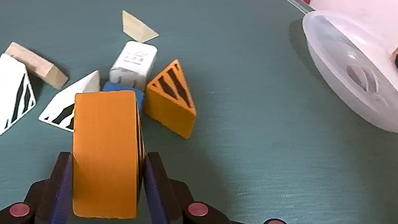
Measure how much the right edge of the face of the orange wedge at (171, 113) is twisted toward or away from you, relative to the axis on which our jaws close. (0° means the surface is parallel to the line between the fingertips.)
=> 41 deg toward
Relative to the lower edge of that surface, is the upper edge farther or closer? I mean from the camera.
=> closer
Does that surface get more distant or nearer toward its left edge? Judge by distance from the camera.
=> more distant
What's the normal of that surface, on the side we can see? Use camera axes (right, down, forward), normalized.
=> x=-0.45, y=0.57, z=-0.68
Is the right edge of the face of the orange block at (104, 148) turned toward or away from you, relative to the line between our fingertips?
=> toward
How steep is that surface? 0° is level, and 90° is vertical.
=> 37 deg
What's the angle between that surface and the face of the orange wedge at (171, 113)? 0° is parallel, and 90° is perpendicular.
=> 52 deg
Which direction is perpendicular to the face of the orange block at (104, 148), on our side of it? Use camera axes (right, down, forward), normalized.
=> x=-0.01, y=-0.12, z=-0.99
